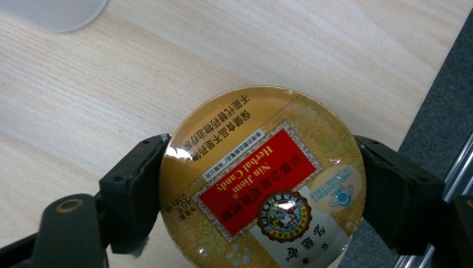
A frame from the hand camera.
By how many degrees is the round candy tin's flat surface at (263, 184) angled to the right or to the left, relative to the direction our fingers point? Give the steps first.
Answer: Normal (right, down, forward): [0.01, 0.05, -1.00]
Fingers: [-0.01, -0.31, 0.95]
Result: 0 deg
